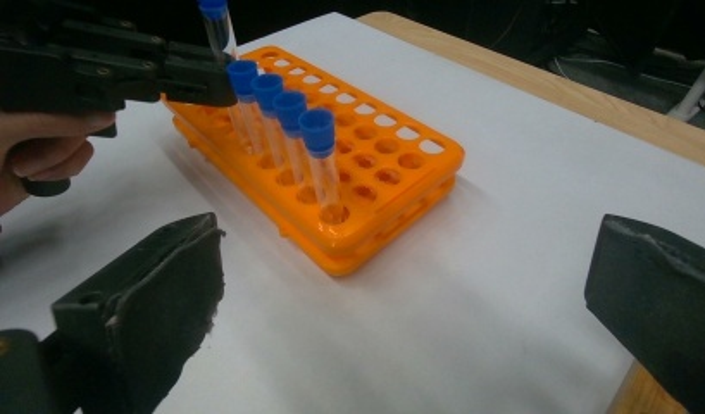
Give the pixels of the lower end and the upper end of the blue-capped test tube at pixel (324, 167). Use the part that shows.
(333, 224) and (314, 109)
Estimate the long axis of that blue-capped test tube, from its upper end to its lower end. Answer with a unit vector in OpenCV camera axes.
(0.06, 0.60, 0.80)
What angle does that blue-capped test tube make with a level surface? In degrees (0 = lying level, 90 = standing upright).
84 degrees
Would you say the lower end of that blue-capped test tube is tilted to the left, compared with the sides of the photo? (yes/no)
no
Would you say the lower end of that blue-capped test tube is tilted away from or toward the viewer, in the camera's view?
away from the viewer
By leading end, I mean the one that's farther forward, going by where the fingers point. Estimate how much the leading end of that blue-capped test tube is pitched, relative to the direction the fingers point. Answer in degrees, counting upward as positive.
-55
